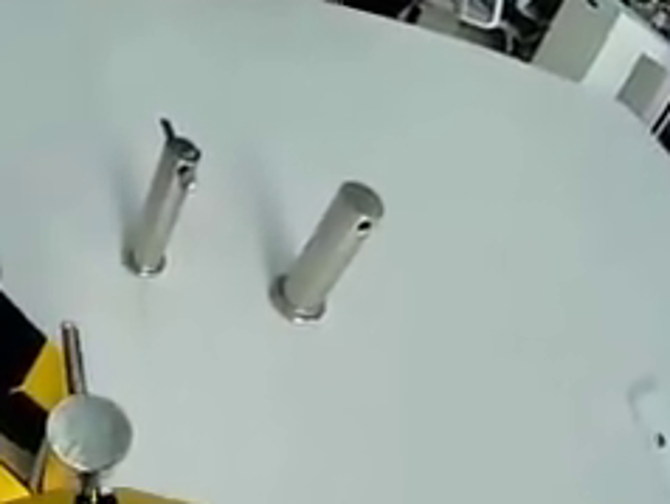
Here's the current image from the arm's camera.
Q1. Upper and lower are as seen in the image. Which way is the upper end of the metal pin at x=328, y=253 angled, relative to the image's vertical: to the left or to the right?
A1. to the right

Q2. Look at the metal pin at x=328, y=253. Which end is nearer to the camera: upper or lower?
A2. the upper end

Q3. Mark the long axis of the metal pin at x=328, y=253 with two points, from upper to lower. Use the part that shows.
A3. x=368, y=189 and x=285, y=316

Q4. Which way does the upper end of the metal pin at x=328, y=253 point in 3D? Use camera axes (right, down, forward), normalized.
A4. (0.45, -0.66, -0.60)

